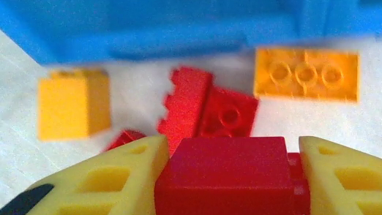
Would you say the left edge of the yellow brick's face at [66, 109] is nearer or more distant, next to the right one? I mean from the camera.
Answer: More distant
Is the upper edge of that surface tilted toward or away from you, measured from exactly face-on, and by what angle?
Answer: Toward me by 7°
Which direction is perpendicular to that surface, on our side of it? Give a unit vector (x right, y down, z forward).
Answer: x=-0.18, y=0.12, z=-0.98
